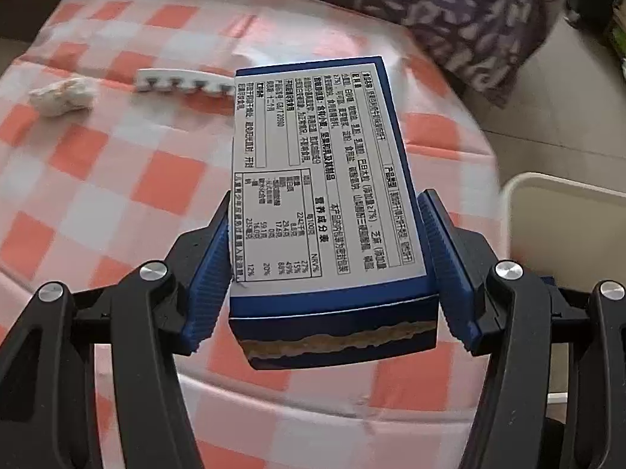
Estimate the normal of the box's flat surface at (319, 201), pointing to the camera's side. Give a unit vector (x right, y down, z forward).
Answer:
(-0.07, -0.35, -0.94)
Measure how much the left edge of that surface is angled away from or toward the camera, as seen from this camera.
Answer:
away by 4 deg
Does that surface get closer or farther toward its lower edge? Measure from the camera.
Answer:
closer
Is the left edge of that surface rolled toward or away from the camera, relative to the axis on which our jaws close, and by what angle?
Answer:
away by 2 deg
